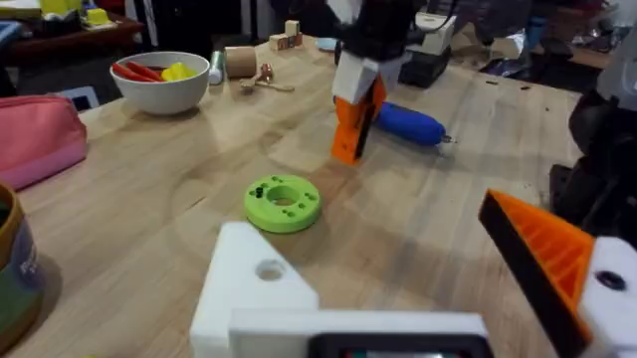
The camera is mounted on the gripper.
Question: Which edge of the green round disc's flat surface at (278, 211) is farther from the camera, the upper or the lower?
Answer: Upper

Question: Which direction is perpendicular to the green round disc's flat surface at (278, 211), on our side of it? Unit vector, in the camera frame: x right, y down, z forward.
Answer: [0.07, -0.80, -0.59]

